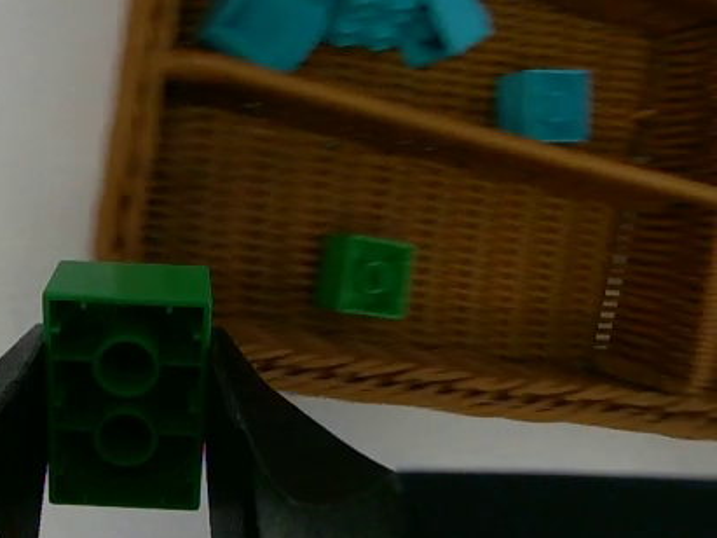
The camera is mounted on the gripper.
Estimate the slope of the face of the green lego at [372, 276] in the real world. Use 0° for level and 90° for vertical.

1°

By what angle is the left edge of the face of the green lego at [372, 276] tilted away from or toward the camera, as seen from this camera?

31° toward

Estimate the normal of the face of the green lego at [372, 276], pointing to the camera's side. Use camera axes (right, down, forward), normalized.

[0.50, 0.08, -0.86]

